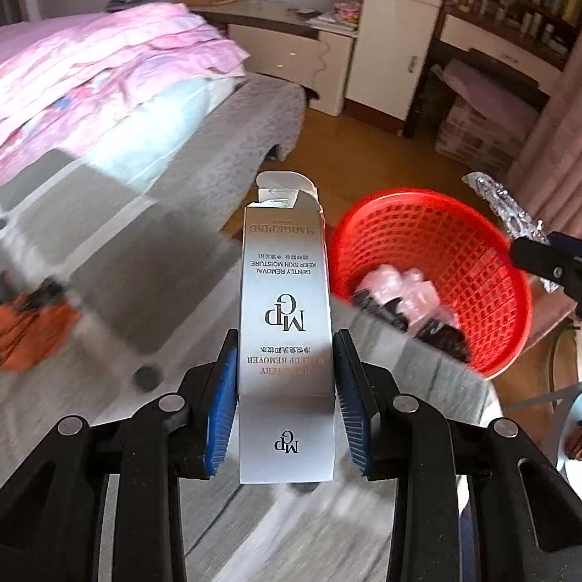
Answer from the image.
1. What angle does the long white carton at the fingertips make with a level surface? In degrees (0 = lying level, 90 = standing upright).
7 deg
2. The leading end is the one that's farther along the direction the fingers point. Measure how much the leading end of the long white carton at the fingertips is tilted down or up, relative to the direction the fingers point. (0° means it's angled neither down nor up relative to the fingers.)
45 deg up
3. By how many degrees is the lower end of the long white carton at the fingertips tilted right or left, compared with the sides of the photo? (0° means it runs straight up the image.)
0 deg
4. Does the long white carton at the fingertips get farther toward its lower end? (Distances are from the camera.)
no
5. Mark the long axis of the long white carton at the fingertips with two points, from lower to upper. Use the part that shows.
(287, 484) and (285, 172)
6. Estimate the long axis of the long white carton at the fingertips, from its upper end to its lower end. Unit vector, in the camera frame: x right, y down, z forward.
[0.01, 0.91, -0.41]
